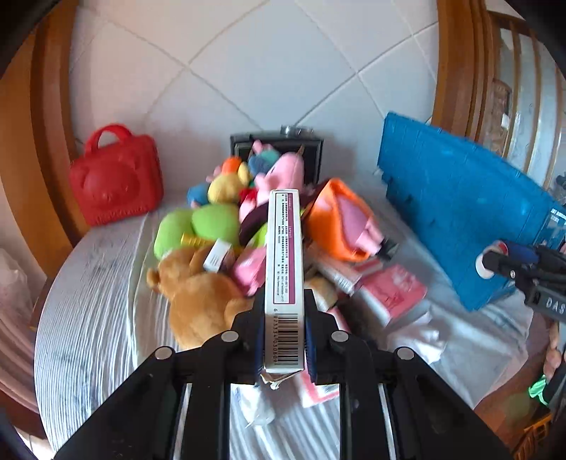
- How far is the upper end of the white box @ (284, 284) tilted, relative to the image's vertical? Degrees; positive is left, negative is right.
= 1
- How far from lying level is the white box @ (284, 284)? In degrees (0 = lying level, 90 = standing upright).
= 23 degrees.
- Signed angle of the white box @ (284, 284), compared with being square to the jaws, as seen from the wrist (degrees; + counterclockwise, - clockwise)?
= 2
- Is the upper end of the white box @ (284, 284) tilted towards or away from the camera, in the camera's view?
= Away.
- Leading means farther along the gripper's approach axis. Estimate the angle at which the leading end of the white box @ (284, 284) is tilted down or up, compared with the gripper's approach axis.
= Up by 47 degrees.
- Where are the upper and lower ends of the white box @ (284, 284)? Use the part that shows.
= (282, 189) and (286, 377)
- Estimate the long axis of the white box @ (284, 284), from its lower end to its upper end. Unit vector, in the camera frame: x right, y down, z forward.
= x=-0.02, y=-0.86, z=0.51
